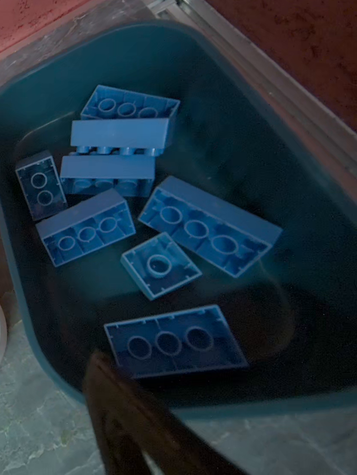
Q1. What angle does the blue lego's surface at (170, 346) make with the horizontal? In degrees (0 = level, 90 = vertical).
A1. 1°.

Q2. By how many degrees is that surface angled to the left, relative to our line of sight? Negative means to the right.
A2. -9

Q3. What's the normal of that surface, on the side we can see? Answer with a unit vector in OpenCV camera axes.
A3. (0.18, -0.27, -0.95)

